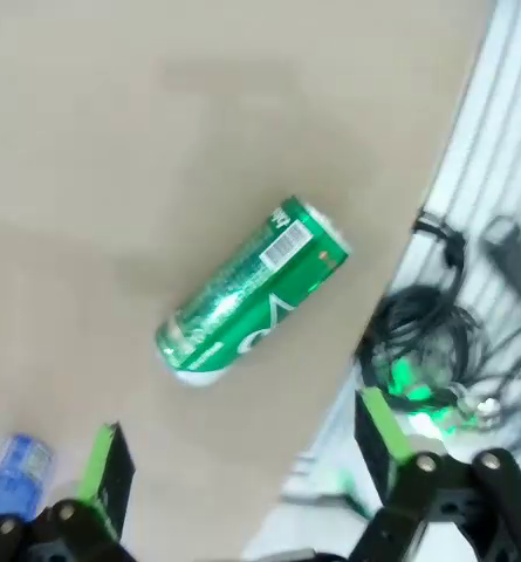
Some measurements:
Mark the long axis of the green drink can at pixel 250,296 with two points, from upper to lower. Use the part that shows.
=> 326,219 and 173,372
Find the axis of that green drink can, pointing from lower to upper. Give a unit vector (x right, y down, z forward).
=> (0.69, -0.69, -0.21)
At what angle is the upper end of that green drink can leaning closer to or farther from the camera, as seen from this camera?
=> 16 degrees closer
